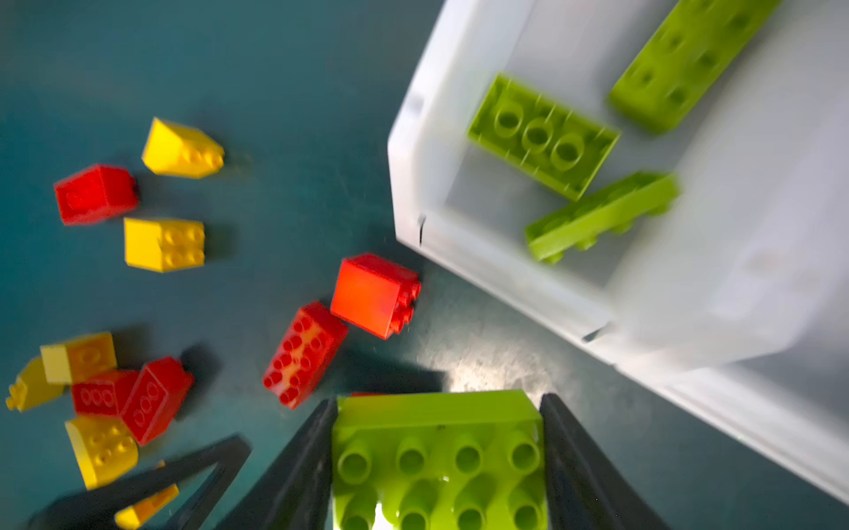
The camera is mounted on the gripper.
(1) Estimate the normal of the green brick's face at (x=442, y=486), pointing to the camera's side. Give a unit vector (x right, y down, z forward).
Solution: x=0.04, y=0.01, z=-1.00
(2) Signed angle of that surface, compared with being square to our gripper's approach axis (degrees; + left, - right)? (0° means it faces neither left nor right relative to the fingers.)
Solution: -2
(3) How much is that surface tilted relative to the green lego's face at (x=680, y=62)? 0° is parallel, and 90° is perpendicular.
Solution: 22°
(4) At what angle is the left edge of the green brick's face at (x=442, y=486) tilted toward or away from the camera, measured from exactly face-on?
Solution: toward by 6°
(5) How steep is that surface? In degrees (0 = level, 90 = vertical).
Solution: 21°
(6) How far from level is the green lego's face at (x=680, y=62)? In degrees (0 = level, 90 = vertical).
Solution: 2°
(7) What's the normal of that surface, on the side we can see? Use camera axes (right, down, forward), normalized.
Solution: x=-0.32, y=0.15, z=-0.94
